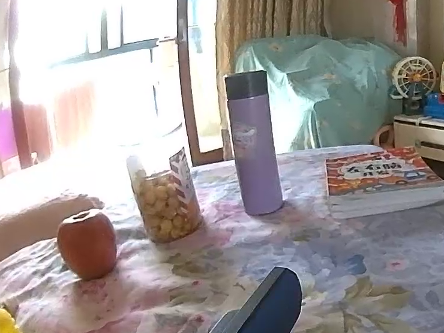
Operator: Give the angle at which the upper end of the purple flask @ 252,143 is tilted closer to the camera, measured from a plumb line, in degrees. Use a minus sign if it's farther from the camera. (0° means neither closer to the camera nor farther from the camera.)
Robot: -2
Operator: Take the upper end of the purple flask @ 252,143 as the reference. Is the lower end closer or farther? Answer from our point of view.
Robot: Farther
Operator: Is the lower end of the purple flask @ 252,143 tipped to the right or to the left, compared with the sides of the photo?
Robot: Right
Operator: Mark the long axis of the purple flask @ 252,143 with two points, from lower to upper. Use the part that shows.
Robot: 266,215 and 244,71
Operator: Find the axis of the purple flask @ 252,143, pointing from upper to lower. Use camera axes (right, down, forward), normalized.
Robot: x=0.20, y=0.95, z=0.23
